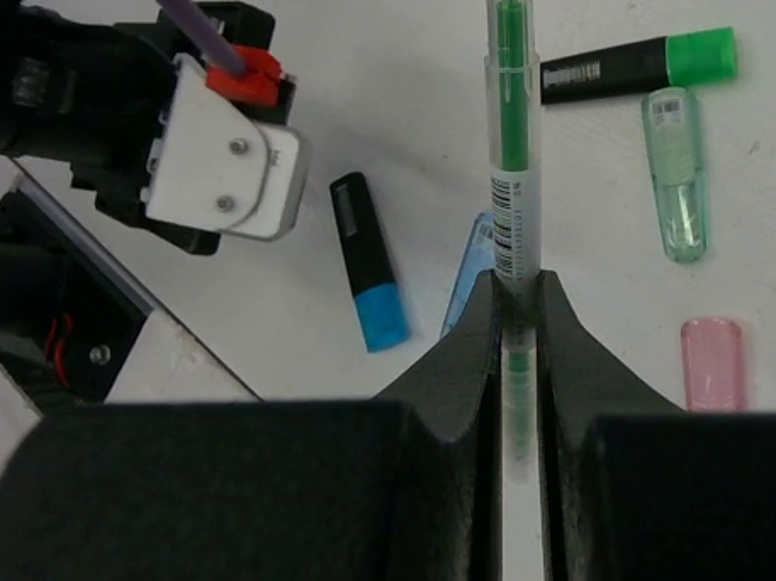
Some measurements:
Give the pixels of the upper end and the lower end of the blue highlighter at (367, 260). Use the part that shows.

(345, 174) and (389, 347)

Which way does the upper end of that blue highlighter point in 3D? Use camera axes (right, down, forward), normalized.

x=-0.25, y=-0.93, z=0.26

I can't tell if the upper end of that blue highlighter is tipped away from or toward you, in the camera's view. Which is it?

away

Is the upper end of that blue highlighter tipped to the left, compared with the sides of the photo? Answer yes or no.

yes

